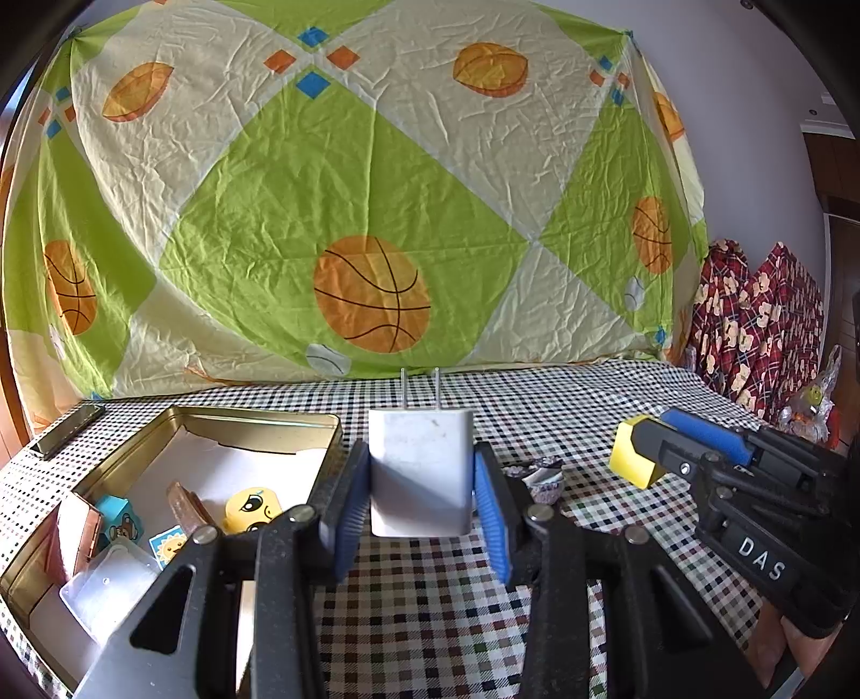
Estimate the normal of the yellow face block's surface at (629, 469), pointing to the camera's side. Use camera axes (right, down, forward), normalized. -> x=-0.91, y=0.08, z=-0.40
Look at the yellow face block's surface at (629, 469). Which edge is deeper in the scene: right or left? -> left
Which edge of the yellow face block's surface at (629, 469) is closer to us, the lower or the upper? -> upper
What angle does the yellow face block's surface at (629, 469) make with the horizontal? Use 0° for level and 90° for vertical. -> 90 deg
